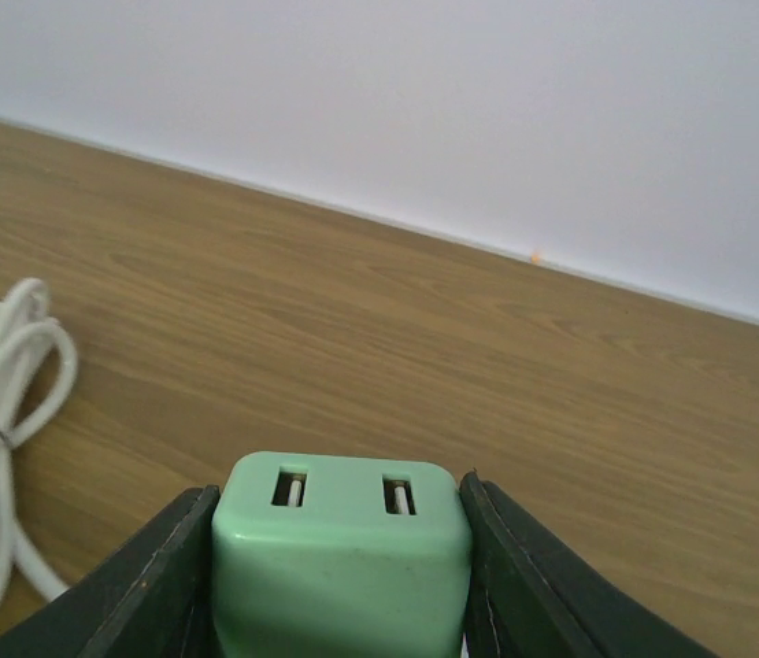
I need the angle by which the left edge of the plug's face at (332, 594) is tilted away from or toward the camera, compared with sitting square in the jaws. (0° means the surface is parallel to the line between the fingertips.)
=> 0°.
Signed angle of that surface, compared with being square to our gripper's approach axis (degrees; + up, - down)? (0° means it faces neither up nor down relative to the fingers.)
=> 14
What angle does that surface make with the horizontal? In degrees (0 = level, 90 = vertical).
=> 59°.
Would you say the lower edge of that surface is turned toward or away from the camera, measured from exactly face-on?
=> Away.
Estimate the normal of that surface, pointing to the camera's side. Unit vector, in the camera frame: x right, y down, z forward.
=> (0.07, 0.21, -0.98)
